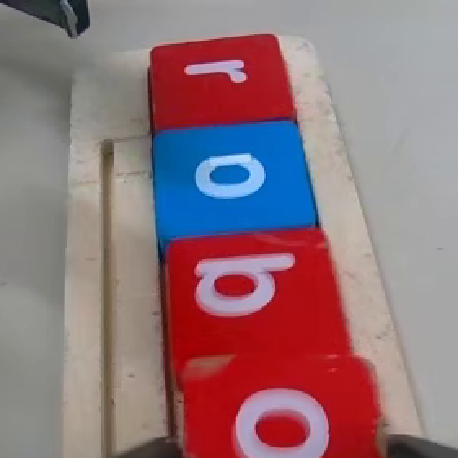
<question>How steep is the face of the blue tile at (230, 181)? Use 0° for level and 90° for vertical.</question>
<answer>1 deg.</answer>
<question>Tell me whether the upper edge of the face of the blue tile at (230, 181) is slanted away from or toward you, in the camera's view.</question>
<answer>Away.</answer>
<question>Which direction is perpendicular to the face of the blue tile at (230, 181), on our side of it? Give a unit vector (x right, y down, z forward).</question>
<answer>(-0.04, -0.67, -0.74)</answer>
